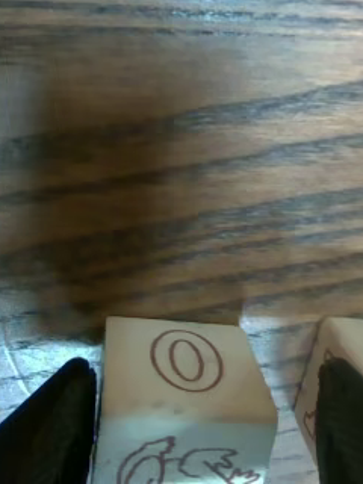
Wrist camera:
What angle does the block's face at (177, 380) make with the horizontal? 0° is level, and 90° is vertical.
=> 89°
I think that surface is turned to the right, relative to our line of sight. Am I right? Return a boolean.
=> True
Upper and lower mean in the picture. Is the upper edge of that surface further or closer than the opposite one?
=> Further
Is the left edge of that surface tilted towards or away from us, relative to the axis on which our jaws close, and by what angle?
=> Towards by 8°
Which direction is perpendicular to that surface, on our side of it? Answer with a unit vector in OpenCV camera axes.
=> [0.14, -0.93, -0.35]
